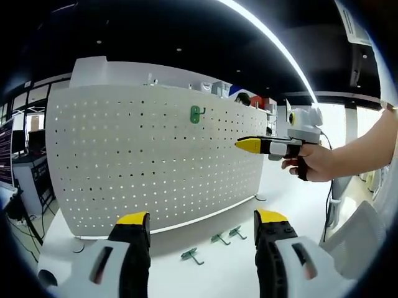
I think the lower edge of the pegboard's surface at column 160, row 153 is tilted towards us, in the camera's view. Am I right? No.
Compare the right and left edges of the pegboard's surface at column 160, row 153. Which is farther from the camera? The right edge.
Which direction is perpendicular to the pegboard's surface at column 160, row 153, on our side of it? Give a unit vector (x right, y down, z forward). [0.53, 0.14, -0.84]
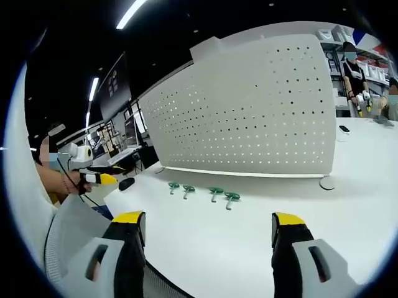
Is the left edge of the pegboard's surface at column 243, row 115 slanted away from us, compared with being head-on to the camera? Yes.
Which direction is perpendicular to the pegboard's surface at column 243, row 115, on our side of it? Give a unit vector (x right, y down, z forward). [-0.58, 0.40, -0.71]
